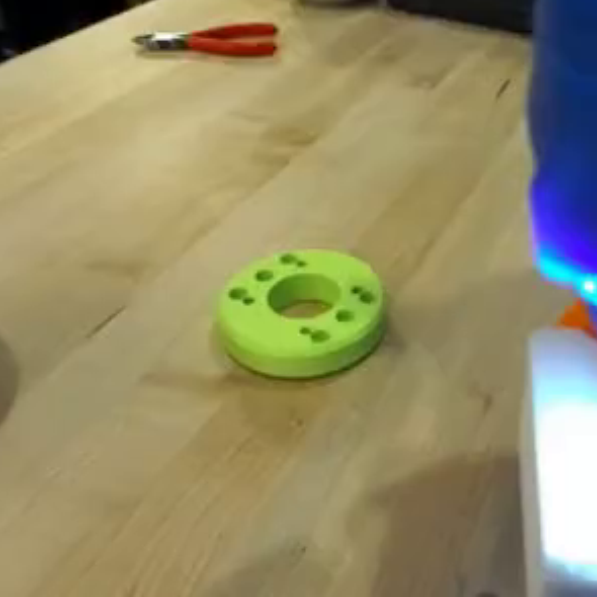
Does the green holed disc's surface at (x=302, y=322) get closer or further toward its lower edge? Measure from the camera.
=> closer
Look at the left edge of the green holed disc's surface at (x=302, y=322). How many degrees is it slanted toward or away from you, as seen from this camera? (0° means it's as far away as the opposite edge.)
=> 7° away
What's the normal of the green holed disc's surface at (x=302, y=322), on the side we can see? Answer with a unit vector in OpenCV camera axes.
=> (-0.08, -0.76, -0.65)
